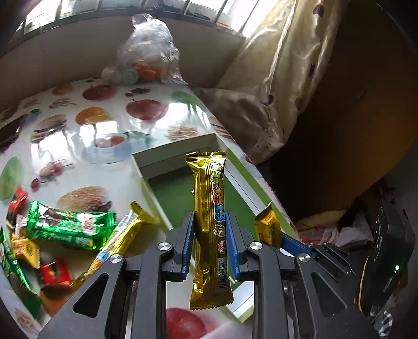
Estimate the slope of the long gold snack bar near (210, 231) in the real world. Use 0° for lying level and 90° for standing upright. 13 deg
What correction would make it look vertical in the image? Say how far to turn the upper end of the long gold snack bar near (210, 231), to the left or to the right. turn it right by 2 deg
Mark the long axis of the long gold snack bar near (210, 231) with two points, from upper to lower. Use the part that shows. (207, 151) and (212, 309)
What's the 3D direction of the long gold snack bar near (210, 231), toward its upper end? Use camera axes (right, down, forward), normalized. x=-0.03, y=-0.92, z=0.40
